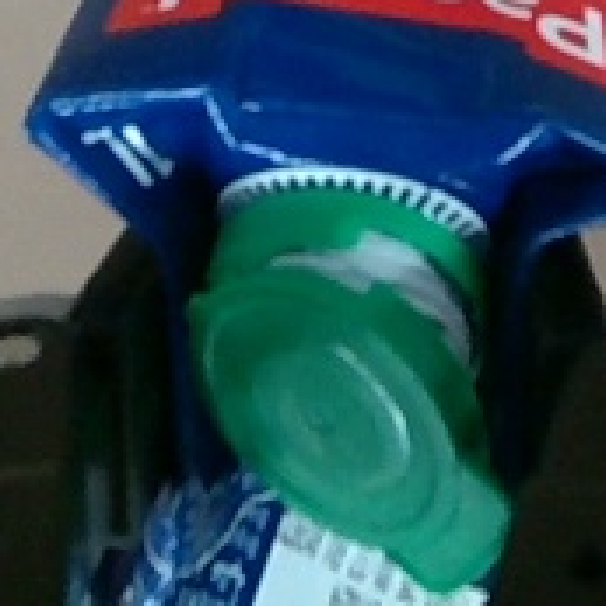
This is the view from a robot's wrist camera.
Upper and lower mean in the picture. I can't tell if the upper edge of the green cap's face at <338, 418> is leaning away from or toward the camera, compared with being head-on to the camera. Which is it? Toward the camera
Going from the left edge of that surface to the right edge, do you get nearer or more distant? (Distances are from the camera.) Nearer
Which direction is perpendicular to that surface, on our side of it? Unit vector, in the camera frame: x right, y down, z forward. x=-0.38, y=0.61, z=-0.70
